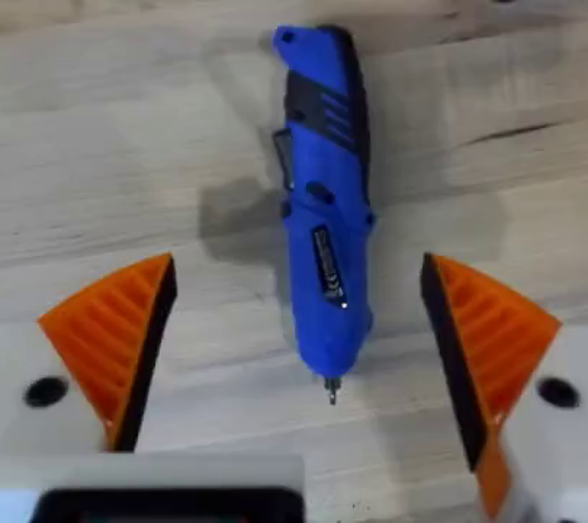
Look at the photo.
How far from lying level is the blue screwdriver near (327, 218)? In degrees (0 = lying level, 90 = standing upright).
3 degrees
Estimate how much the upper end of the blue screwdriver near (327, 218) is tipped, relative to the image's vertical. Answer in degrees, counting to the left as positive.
2
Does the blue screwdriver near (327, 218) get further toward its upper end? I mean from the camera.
no
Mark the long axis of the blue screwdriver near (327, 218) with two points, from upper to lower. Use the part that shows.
(321, 24) and (333, 404)
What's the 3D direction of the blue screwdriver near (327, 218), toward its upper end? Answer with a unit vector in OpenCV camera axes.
x=-0.04, y=-0.98, z=-0.20
